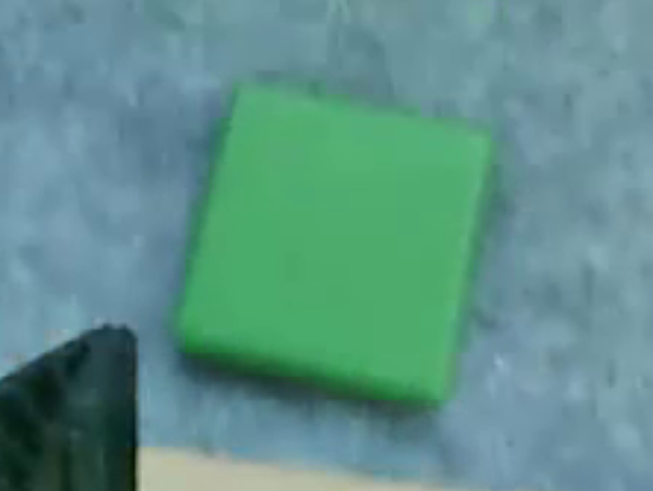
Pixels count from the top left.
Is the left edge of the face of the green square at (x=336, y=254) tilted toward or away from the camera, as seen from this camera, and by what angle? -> 2° away from the camera
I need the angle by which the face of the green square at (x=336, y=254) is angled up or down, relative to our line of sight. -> 13° up
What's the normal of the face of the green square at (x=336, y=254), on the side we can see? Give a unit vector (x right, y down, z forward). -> x=-0.04, y=-0.23, z=-0.97
